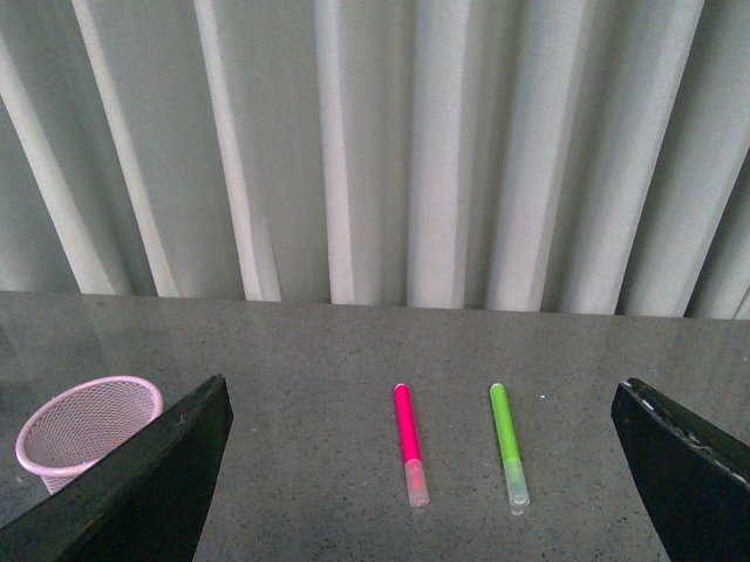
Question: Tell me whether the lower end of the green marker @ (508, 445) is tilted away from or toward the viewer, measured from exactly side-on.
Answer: toward

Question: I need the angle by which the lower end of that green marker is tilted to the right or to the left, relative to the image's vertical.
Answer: 11° right

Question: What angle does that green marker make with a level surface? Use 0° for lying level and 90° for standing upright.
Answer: 3°

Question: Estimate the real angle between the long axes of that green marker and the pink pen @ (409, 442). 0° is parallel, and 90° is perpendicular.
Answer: 8°

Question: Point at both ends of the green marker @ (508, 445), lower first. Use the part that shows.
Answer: (521, 513) and (495, 383)

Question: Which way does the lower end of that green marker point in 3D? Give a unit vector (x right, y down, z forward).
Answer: (-0.07, 0.53, -0.85)

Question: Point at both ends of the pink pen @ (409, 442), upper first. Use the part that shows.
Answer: (399, 383) and (419, 506)

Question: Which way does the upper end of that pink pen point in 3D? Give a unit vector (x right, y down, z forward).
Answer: (-0.07, -0.51, 0.86)

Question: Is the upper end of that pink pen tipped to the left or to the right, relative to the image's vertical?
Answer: left

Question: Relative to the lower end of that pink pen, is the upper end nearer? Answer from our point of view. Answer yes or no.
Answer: no

